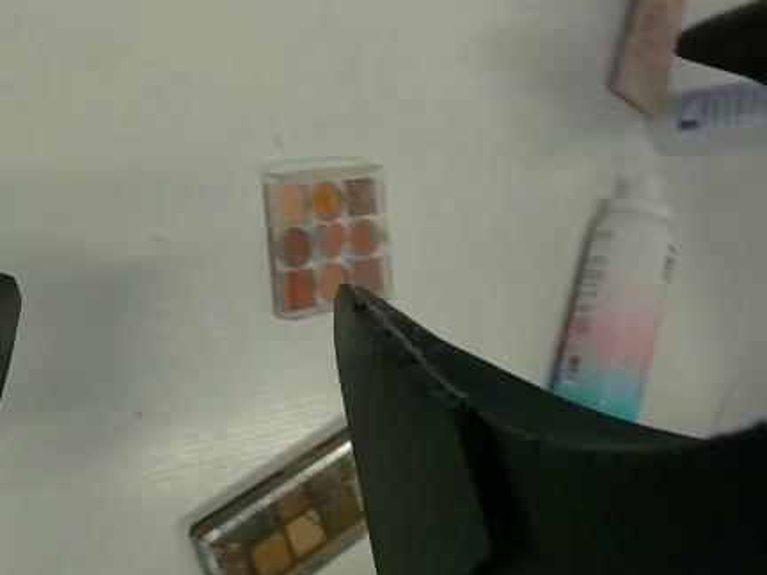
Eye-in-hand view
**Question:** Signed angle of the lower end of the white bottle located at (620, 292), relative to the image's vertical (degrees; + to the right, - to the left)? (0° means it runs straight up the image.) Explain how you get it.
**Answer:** Ends: lower (597, 411); upper (643, 173)
Result: -11

